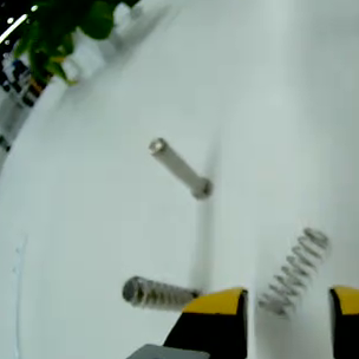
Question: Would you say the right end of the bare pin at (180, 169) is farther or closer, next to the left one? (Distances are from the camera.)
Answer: Farther

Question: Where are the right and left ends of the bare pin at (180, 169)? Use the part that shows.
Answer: (209, 195) and (152, 142)

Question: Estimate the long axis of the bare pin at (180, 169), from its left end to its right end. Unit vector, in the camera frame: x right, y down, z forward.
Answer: [0.56, 0.46, 0.69]

